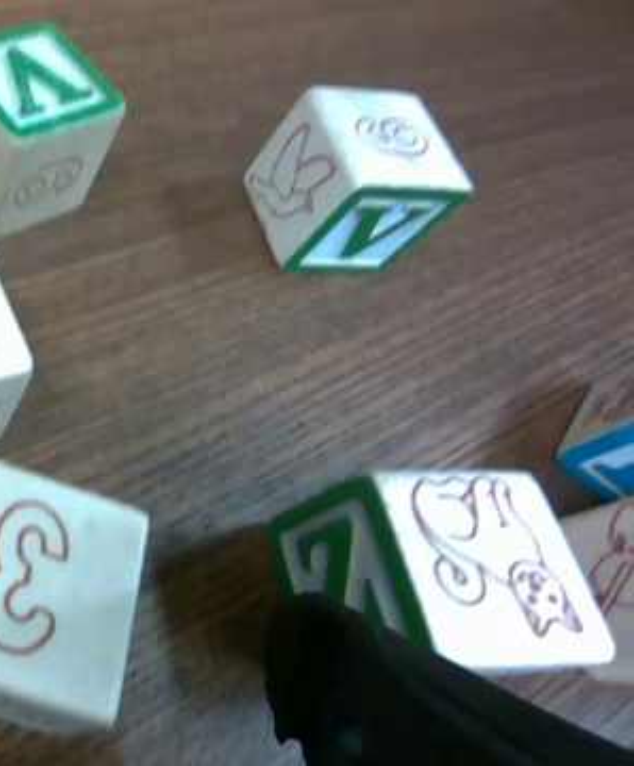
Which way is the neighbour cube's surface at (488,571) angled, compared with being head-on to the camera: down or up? Up.
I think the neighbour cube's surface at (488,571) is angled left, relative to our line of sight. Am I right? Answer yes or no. No.
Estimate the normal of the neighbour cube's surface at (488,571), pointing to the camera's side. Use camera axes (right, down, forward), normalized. x=0.55, y=-0.44, z=-0.71
